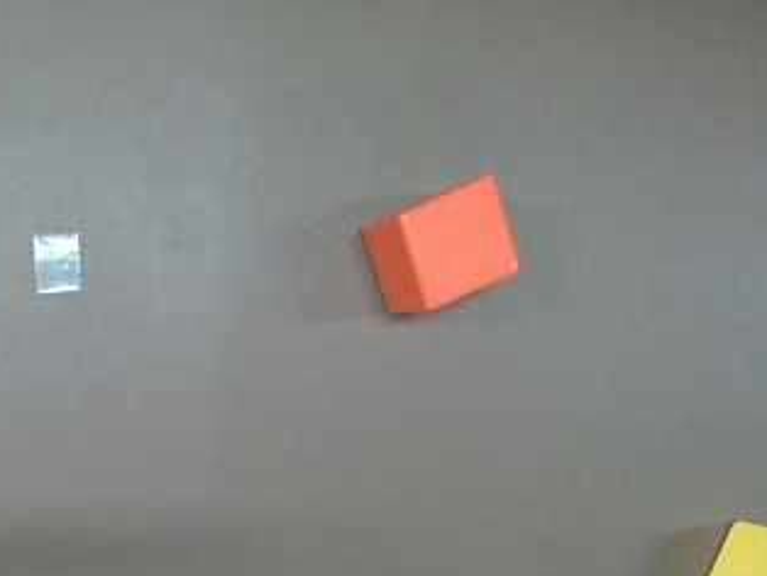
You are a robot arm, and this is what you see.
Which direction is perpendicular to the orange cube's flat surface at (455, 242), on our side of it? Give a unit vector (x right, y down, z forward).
(0.38, -0.05, -0.92)
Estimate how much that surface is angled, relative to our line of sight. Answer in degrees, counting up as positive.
6
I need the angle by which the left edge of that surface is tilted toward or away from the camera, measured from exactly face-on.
26 degrees toward the camera
